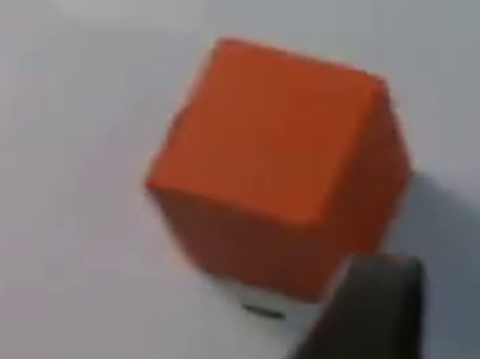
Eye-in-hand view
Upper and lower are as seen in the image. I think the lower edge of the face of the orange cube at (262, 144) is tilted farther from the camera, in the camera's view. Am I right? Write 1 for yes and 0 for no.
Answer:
0
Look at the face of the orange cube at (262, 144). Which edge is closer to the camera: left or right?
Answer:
right
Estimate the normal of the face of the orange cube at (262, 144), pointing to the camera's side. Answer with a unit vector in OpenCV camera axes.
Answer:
x=-0.24, y=-0.49, z=-0.84
